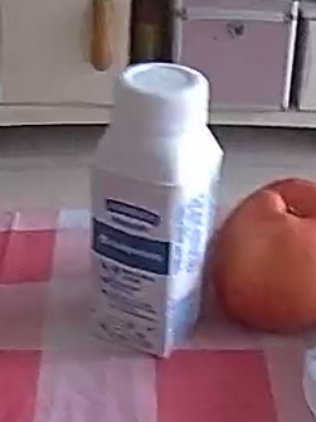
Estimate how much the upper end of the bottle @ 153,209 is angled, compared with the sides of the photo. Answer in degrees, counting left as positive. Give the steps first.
Ends: upper 164,63; lower 144,356
Result: -4
